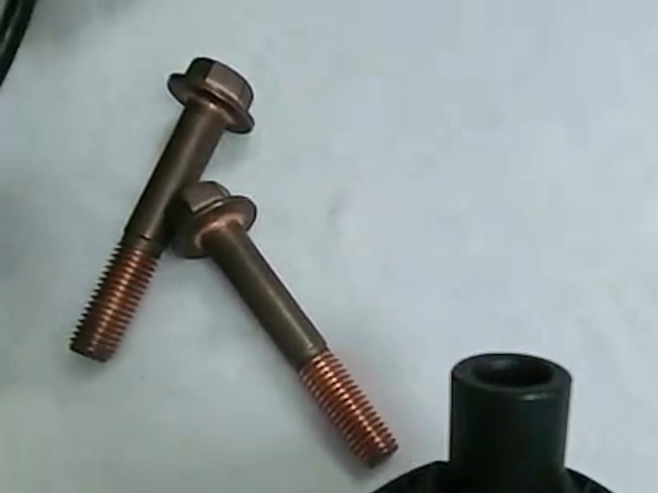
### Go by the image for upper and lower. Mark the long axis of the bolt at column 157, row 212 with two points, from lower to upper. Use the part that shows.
column 85, row 356 and column 228, row 67

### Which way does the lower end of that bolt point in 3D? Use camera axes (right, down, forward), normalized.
x=-0.41, y=0.89, z=-0.20

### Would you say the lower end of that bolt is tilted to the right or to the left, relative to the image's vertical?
left

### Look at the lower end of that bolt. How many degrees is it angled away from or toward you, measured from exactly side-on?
toward by 9 deg

